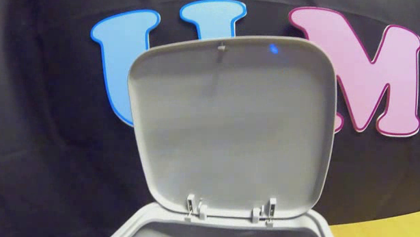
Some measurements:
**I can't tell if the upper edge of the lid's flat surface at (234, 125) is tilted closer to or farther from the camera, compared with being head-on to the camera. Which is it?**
closer

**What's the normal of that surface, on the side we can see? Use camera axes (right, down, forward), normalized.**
(-0.17, 0.24, -0.96)

